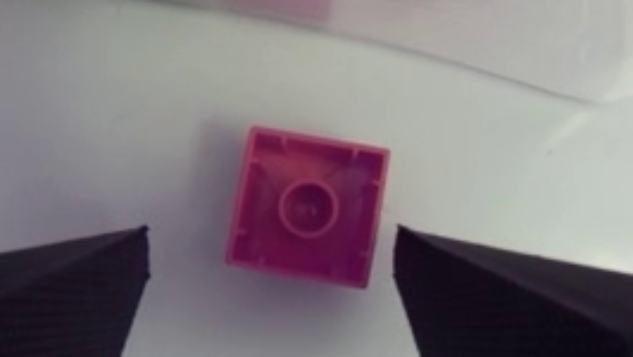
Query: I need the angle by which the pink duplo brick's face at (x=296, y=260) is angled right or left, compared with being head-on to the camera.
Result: left by 2°
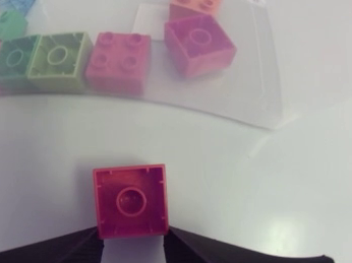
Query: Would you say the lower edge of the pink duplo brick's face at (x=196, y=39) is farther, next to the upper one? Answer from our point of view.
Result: no
